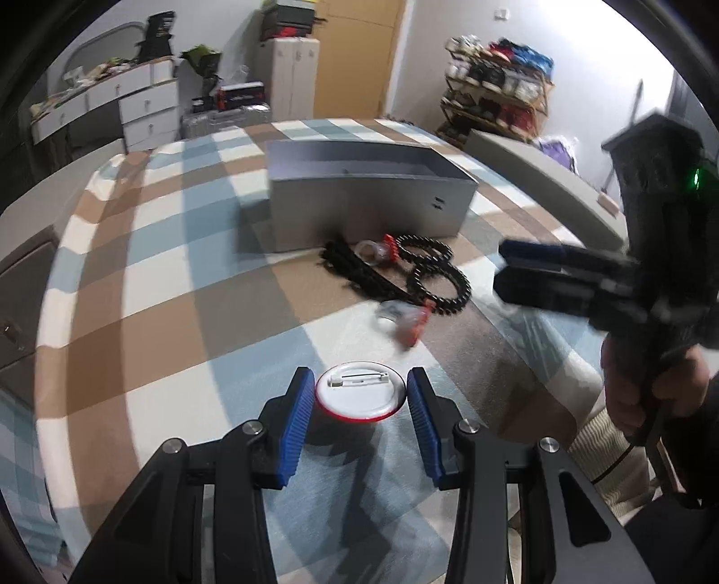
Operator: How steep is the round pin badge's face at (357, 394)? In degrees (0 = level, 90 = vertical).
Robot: 13 degrees
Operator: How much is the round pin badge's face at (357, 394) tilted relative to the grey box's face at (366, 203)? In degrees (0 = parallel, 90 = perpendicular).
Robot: 80 degrees
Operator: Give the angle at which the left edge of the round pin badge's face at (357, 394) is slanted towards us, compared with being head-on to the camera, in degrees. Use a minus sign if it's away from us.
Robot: -3
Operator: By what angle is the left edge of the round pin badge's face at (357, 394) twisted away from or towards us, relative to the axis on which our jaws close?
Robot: away from us by 3 degrees
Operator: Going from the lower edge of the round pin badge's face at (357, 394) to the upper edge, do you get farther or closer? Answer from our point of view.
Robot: farther
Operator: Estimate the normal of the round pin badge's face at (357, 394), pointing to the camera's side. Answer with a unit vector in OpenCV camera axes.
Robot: (-0.04, -0.76, -0.64)
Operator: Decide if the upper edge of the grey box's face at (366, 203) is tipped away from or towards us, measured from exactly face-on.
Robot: towards us
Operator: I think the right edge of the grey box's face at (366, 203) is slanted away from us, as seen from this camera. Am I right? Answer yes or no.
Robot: yes
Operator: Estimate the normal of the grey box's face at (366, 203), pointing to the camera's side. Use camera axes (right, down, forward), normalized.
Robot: (0.32, 0.72, -0.62)
